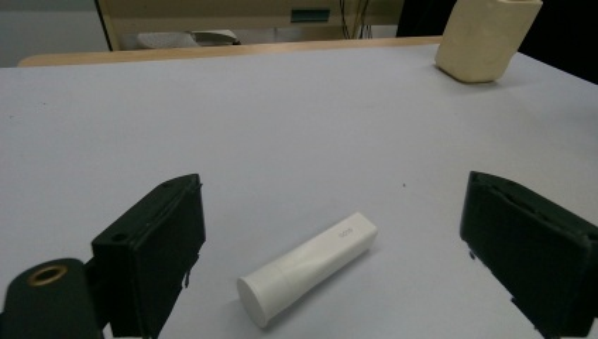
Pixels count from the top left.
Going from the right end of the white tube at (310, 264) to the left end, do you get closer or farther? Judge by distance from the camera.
closer

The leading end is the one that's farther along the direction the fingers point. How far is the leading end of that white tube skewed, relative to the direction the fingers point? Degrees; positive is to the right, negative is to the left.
51

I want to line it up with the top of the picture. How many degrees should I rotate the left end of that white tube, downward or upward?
turn it 33° up

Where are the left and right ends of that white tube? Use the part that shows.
(245, 307) and (372, 223)

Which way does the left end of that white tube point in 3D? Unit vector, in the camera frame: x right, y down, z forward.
(-0.77, 0.32, -0.55)

